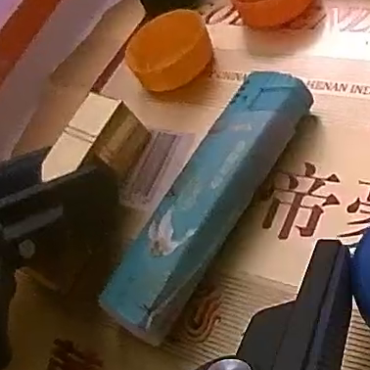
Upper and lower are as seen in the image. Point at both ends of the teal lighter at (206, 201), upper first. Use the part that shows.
(292, 74) and (126, 329)
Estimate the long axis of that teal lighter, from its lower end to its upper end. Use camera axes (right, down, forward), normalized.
(0.56, -0.81, 0.18)
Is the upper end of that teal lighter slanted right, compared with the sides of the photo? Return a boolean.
True
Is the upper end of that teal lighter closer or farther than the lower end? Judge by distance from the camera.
Farther.
